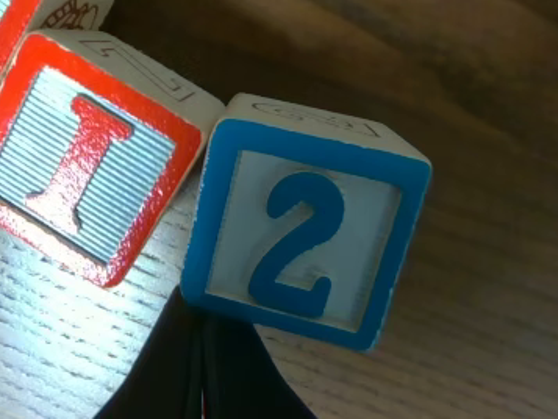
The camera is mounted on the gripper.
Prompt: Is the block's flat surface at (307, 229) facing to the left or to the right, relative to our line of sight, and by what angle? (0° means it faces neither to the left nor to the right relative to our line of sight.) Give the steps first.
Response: Normal (right, down, forward): (0.07, 0.31, -0.95)
Result: right by 7°

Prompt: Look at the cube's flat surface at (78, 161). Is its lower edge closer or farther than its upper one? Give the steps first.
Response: Normal (right, down, forward): (0.01, 0.30, -0.95)
Result: farther

